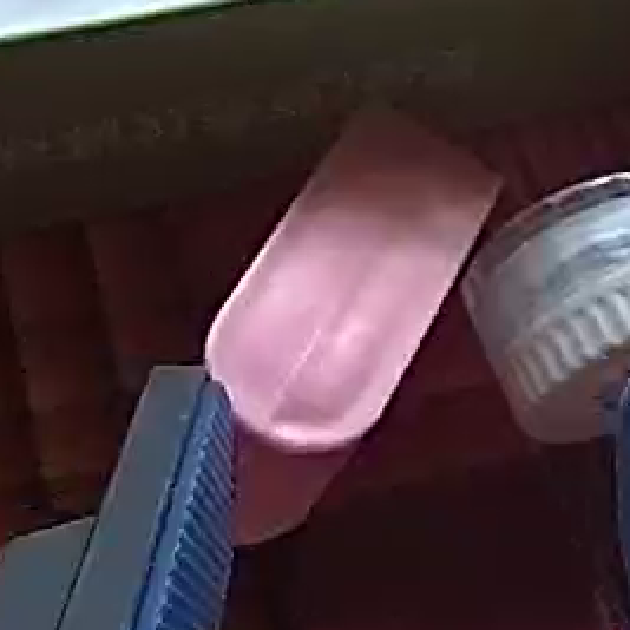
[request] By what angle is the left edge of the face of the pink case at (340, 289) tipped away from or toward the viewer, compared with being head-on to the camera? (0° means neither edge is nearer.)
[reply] 11 degrees toward
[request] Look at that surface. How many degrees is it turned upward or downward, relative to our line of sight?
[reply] 32 degrees up
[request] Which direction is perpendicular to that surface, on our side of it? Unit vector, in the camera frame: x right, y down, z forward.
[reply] [0.15, -0.51, -0.85]
